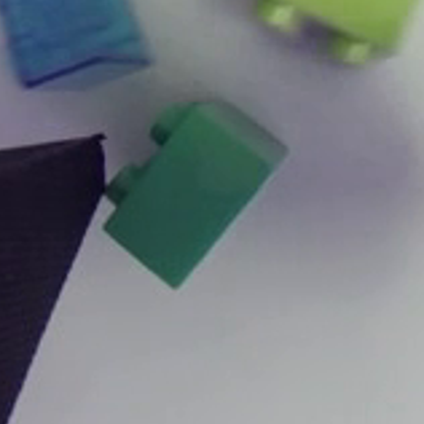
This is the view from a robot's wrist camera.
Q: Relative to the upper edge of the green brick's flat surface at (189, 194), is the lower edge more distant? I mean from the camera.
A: yes
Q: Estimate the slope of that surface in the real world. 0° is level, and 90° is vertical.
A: 5°
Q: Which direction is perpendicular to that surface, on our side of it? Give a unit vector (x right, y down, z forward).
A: (-0.14, 0.26, -0.96)
